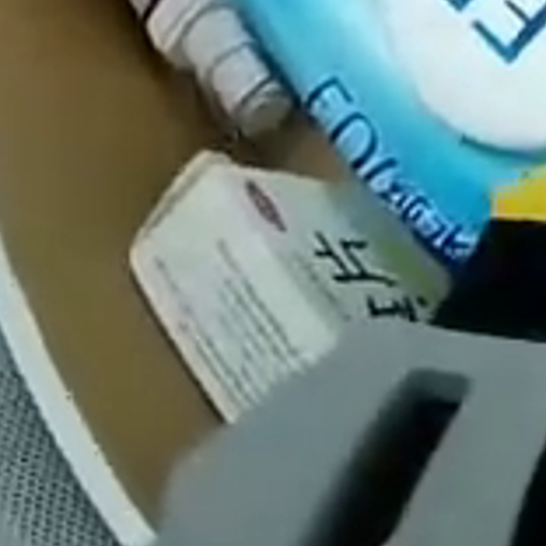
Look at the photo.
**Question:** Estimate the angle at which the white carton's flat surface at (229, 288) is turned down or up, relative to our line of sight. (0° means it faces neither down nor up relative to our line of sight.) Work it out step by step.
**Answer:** Normal (right, down, forward): (-0.61, 0.00, -0.79)
Result: 1 degree down

